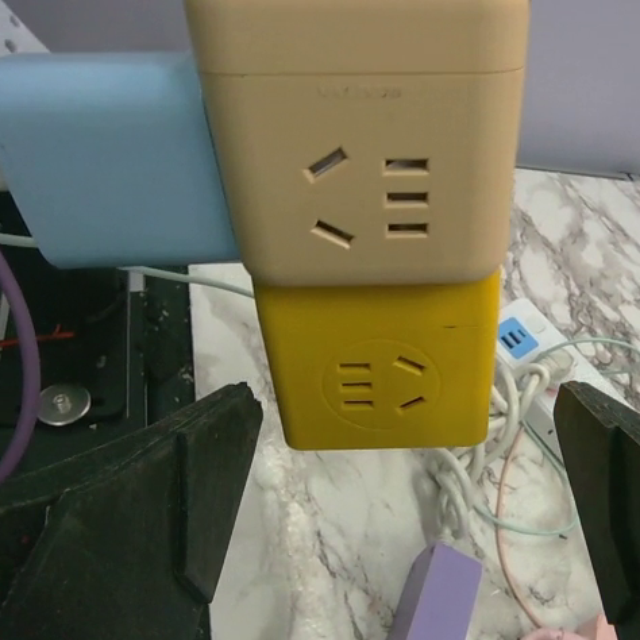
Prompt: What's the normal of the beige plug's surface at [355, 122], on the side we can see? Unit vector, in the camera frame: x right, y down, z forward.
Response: x=-0.13, y=0.57, z=-0.81

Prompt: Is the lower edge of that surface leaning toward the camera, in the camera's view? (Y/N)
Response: N

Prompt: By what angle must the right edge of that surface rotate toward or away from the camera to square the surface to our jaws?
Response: Turn it toward the camera by 2 degrees

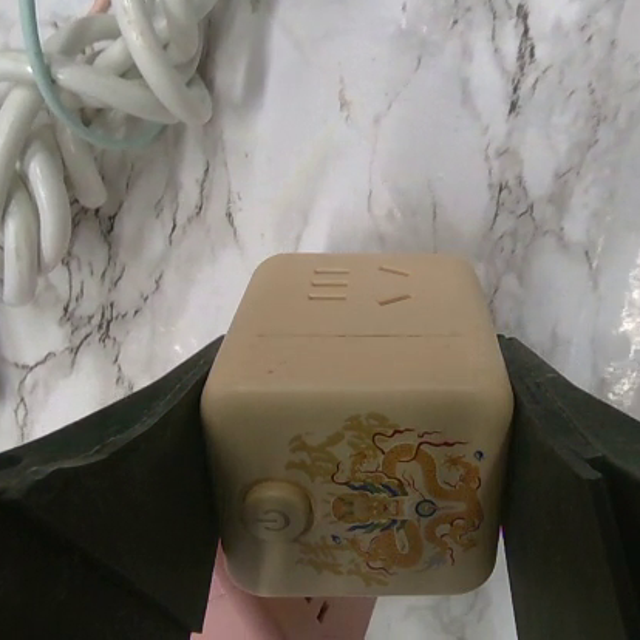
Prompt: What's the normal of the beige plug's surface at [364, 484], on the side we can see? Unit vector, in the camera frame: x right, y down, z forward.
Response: x=-0.10, y=0.49, z=-0.86

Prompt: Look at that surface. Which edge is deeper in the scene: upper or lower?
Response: The lower edge

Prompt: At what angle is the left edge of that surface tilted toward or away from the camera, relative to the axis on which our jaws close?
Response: Toward the camera by 1 degree

